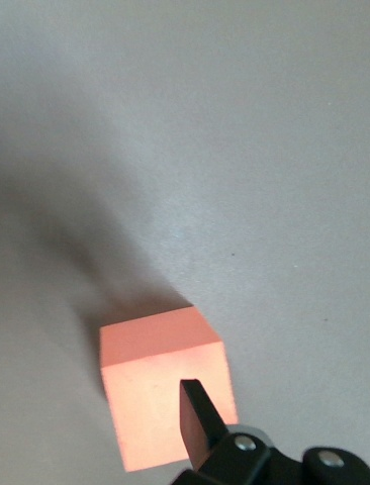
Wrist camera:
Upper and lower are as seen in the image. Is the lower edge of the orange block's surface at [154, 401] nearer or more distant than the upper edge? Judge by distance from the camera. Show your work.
Normal (right, down, forward): [0.19, 0.10, -0.98]
Result: more distant

